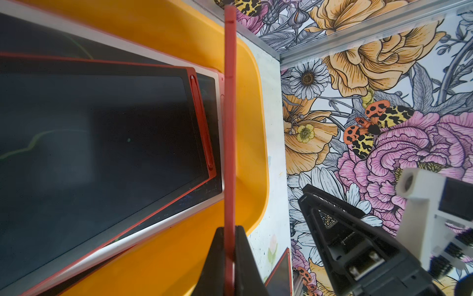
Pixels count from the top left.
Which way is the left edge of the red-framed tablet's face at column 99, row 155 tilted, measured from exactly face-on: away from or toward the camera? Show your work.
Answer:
Normal (right, down, forward): (0.77, -0.03, -0.64)
Result: toward
